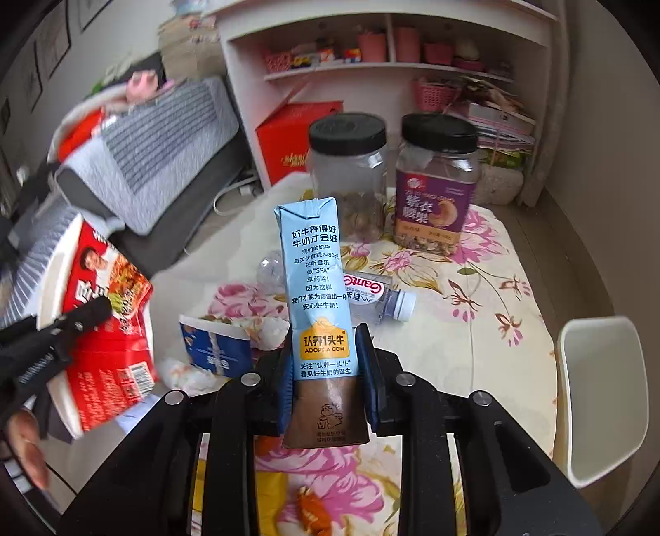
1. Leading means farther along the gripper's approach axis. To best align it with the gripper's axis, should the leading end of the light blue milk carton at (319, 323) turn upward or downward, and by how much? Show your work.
Ends: upper (310, 198); lower (331, 447)
Axis, lower to upper (right, down, forward): (-0.09, -0.90, 0.43)
Fingers: (0.00, -0.25, 0.97)
Result: Turn it 50° downward
